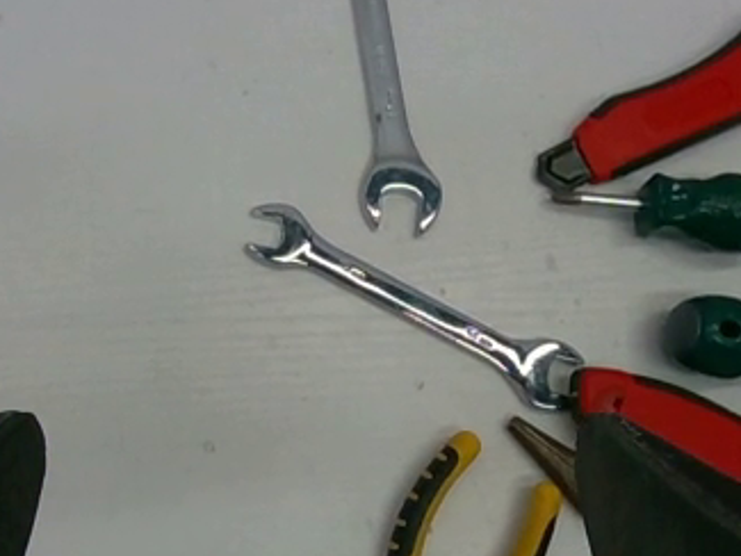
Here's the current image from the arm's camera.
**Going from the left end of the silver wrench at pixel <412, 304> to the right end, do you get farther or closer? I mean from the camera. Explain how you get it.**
Ends: right <579, 390>; left <247, 219>
Axis, left to right (right, down, forward): (0.89, 0.46, 0.08)
Result: Farther

